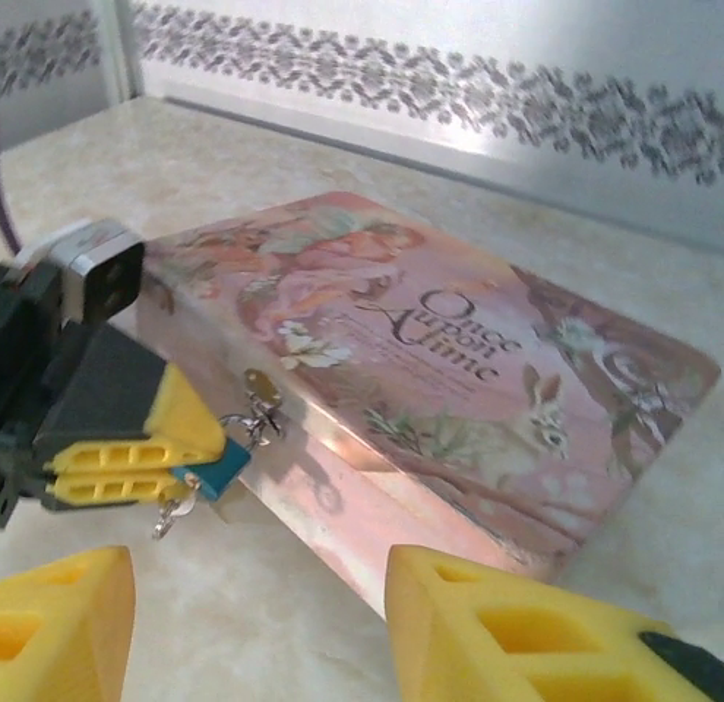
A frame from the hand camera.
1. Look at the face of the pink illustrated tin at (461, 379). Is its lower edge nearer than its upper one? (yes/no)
yes
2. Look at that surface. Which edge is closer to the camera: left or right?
the left edge
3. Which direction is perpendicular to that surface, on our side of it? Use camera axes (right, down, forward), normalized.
[0.19, -0.79, -0.59]
